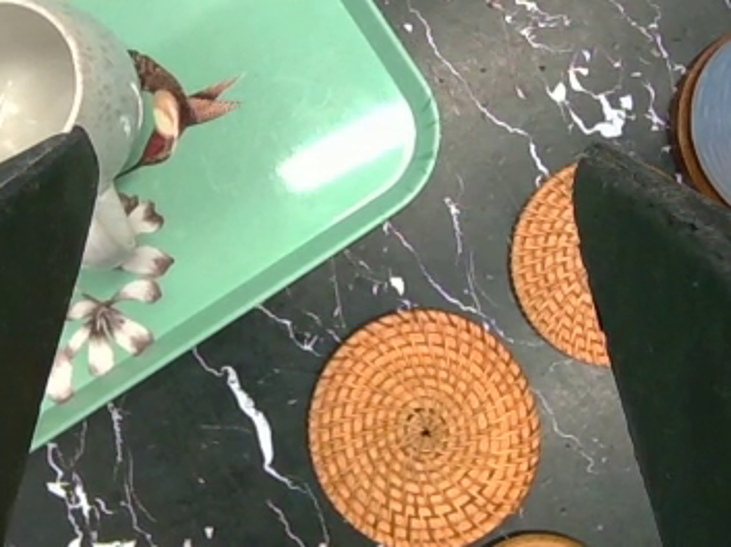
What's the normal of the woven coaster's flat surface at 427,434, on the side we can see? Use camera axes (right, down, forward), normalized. [0.01, 0.07, -1.00]
